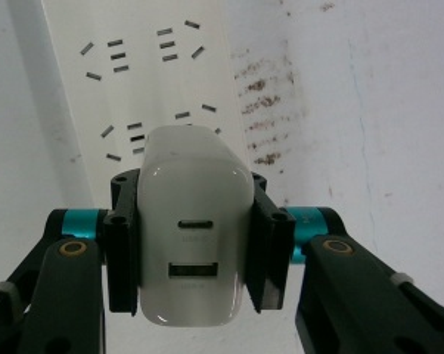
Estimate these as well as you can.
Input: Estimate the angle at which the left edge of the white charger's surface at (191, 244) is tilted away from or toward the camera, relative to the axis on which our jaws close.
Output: 0 degrees.
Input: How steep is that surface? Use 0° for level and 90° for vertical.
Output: 7 degrees.
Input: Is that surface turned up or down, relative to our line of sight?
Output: Down.
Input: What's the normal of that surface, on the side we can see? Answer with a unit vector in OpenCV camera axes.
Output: [0.21, 0.28, -0.94]
